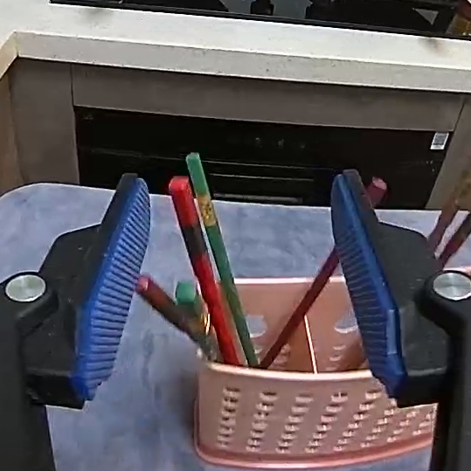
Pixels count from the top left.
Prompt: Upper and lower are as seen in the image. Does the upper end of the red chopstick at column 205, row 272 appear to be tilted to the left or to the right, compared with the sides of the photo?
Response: To the left.

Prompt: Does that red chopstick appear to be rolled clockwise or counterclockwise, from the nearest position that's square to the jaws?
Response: Counterclockwise.

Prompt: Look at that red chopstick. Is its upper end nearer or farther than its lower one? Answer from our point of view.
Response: Nearer.

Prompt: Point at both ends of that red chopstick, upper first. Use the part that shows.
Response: column 175, row 176 and column 237, row 367

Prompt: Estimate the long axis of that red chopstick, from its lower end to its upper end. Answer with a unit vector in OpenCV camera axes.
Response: x=-0.19, y=-0.75, z=-0.63

